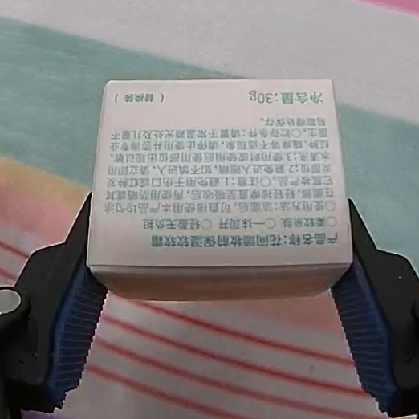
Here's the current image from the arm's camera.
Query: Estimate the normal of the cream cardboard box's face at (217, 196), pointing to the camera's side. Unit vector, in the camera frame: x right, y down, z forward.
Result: [-0.01, -0.27, -0.96]
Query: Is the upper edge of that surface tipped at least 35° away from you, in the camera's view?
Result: no
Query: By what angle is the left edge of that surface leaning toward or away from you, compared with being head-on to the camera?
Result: 0°
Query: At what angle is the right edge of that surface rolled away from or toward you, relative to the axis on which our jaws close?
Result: 0°
